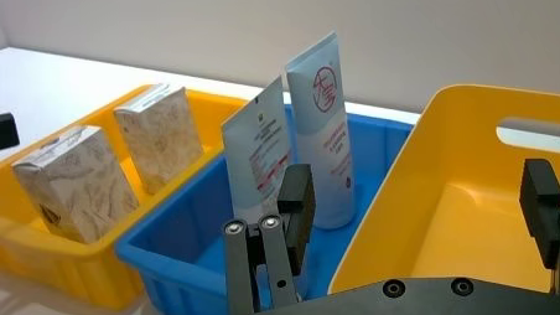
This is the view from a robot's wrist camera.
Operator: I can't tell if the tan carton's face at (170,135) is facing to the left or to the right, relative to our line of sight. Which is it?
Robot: to the right
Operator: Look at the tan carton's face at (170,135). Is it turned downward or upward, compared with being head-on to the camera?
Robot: downward
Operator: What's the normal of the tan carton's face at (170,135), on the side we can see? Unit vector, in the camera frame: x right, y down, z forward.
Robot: [0.83, 0.19, -0.53]
